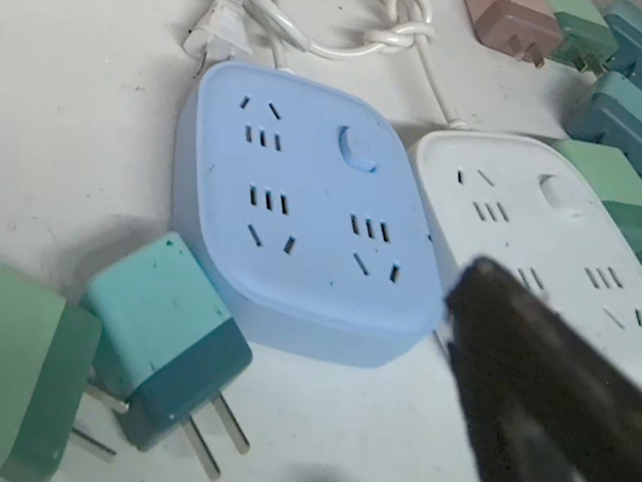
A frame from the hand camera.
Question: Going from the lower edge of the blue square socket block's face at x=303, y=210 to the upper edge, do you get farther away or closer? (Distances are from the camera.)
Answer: Farther away.

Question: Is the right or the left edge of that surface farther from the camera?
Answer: The right edge.

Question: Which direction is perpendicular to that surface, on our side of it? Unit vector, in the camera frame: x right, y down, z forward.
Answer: x=0.50, y=-0.43, z=-0.75

